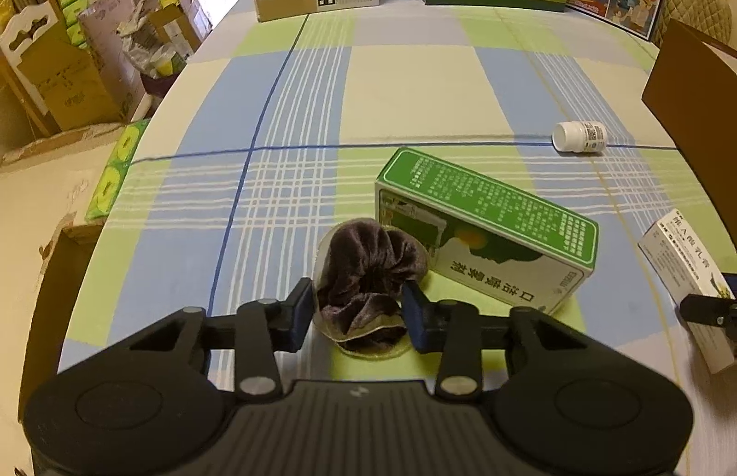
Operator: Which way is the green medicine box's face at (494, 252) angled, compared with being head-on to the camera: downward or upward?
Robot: Down
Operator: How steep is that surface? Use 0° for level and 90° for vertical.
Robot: 86 degrees
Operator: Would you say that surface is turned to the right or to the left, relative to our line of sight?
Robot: Left
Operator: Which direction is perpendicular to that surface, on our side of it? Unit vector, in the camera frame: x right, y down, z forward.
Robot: [-0.50, 0.71, -0.51]
